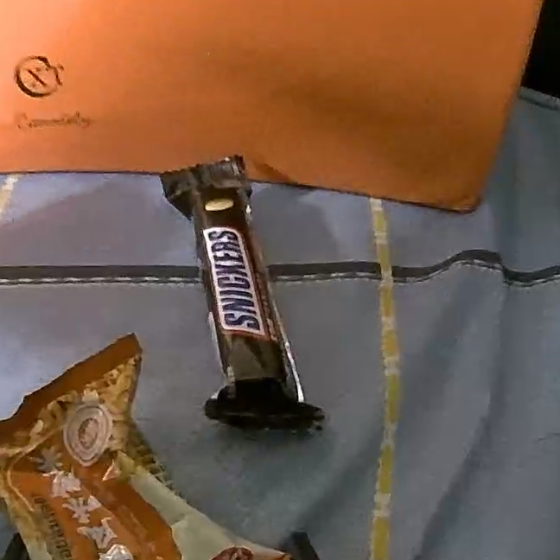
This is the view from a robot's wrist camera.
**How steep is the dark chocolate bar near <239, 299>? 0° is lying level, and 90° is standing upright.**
3 deg

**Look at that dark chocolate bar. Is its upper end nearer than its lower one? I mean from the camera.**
no

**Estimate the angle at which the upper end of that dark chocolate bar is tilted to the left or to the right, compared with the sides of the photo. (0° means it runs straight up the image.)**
left by 12 deg

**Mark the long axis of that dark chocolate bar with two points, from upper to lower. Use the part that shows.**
<207, 162> and <266, 437>

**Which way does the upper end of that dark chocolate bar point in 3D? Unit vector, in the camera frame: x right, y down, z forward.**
x=-0.20, y=-0.76, z=0.62

